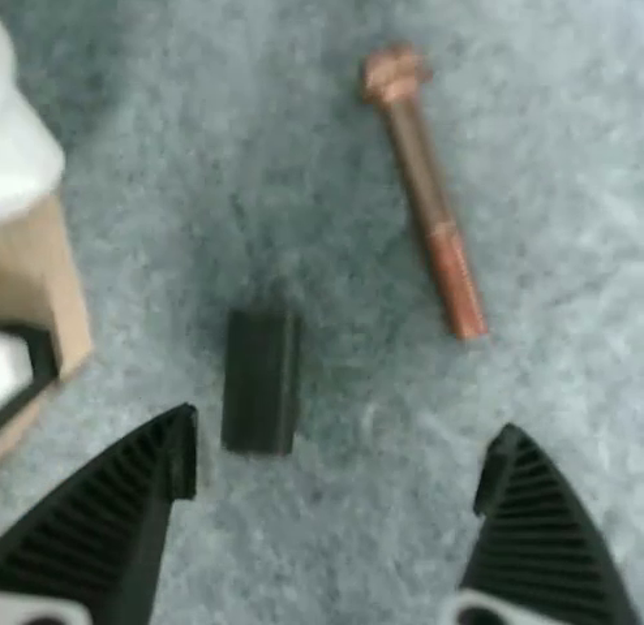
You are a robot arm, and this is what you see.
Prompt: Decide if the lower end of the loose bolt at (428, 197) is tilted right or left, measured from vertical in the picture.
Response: right

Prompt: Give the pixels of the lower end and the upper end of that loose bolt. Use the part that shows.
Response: (472, 338) and (382, 49)

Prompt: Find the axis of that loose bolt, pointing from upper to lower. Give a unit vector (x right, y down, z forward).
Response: (0.31, 0.94, 0.14)

